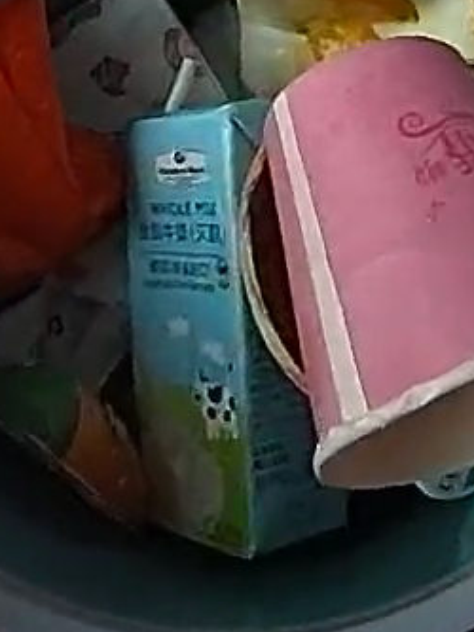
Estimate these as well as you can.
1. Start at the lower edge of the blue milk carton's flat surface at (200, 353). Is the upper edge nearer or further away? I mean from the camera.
nearer
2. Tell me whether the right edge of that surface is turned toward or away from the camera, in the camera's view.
toward
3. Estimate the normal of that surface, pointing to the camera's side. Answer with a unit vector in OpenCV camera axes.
x=-0.72, y=0.13, z=-0.68
